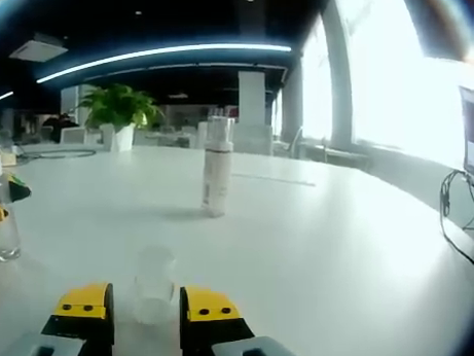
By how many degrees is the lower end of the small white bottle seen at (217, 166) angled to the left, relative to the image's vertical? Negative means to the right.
5
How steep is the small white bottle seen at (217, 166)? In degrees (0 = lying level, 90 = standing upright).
86°
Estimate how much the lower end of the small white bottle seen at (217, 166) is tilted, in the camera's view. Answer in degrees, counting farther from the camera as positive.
5
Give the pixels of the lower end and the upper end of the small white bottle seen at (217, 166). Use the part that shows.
(211, 216) and (221, 116)
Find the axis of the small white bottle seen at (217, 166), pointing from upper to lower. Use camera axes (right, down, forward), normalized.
x=-0.12, y=0.99, z=0.12
